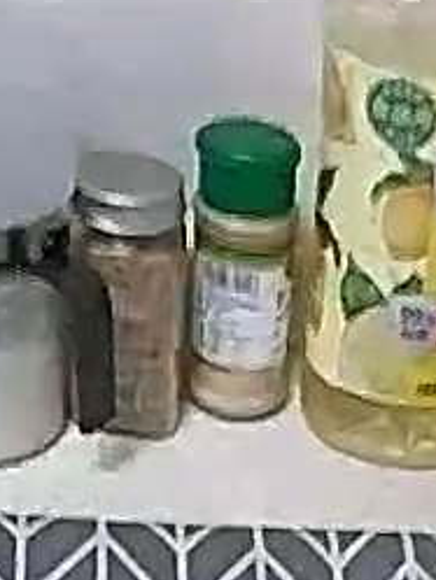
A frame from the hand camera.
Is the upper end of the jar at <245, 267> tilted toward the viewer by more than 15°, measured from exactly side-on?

yes

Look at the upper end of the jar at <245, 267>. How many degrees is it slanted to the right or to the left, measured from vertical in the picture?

right by 2°

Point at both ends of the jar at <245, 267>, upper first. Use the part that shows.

<248, 116> and <238, 419>

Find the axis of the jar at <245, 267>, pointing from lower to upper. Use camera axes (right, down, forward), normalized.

(0.06, -0.91, -0.42)

